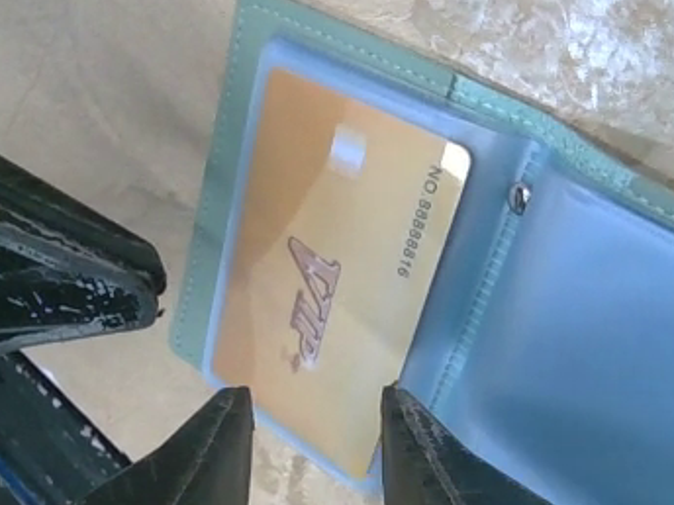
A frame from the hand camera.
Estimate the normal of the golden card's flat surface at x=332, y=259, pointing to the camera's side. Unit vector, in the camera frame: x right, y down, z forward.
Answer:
[-0.59, 0.22, -0.77]
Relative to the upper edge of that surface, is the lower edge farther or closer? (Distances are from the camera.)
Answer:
farther
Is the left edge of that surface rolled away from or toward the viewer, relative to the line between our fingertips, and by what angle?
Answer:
away by 38°
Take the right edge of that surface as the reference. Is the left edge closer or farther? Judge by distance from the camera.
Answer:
farther
